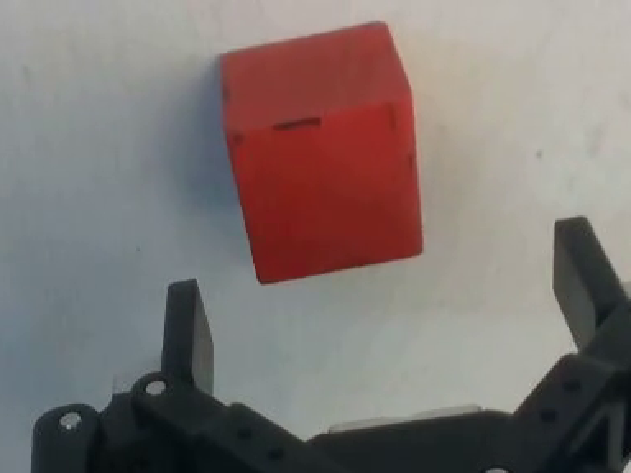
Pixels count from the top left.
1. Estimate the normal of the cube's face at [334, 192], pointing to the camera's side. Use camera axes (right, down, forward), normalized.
(0.08, 0.52, -0.85)
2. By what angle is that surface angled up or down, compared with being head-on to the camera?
29° down
